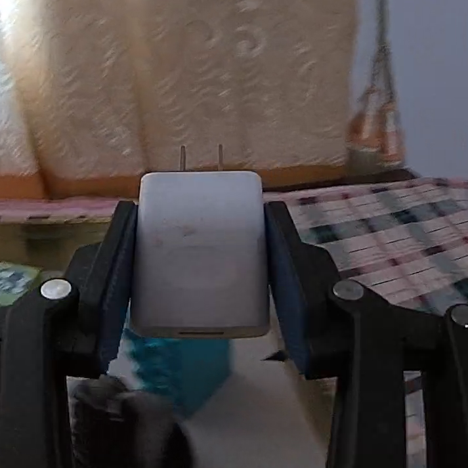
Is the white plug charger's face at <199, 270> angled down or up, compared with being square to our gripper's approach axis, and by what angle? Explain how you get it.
Normal (right, down, forward): (0.07, -0.21, -0.98)
Fingers: (-0.08, -0.54, 0.84)
Result: up by 45°

